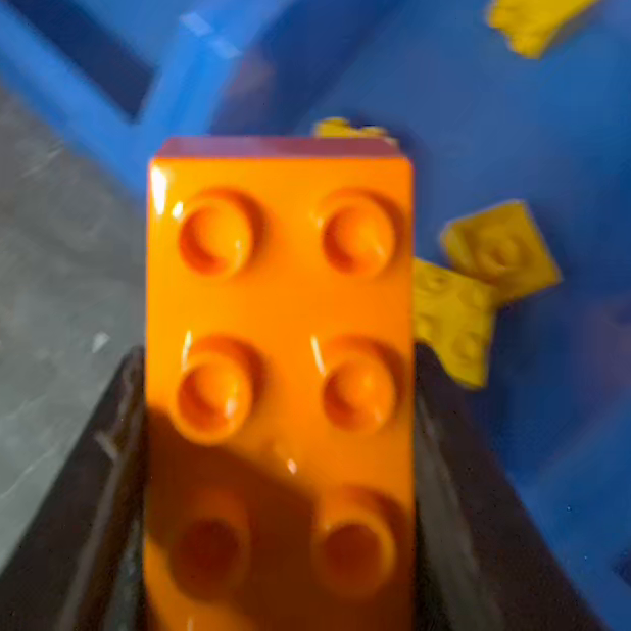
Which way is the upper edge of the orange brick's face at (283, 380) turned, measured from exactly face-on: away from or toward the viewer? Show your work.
Normal (right, down, forward): x=0.10, y=0.30, z=-0.95
Result: Toward the viewer
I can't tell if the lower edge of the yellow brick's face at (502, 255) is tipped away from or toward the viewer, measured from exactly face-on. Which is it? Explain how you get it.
Normal (right, down, forward): x=-0.04, y=-0.20, z=-0.98
Result: Toward the viewer
